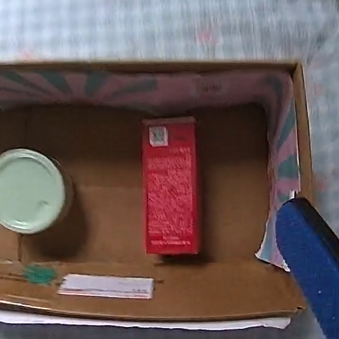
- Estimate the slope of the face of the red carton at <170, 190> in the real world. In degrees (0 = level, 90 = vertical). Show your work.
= Normal (right, down, forward): (-0.17, -0.03, -0.98)
Up: (-0.02, -0.04, -1.00)
Result: 9°
